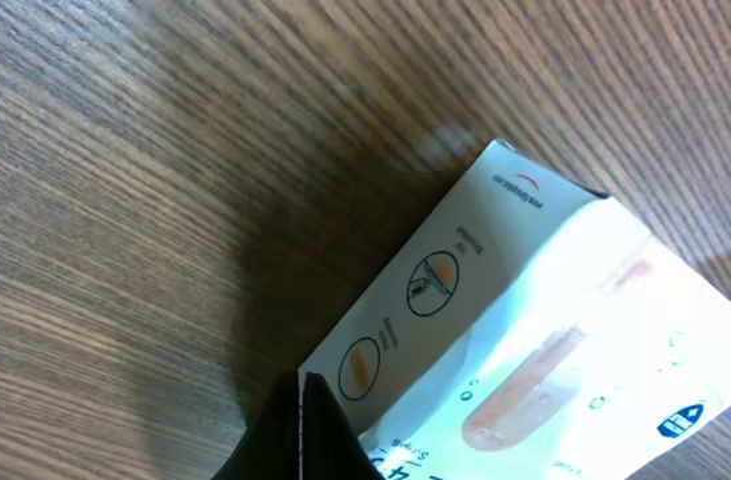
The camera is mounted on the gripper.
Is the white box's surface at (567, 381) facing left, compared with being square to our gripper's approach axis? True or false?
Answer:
false
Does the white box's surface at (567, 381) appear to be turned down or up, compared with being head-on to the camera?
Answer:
down
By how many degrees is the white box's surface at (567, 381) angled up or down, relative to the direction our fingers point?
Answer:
down by 1°
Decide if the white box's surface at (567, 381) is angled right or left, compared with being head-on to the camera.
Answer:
right
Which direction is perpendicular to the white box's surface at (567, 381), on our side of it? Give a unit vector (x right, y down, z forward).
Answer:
[0.27, 0.45, -0.85]
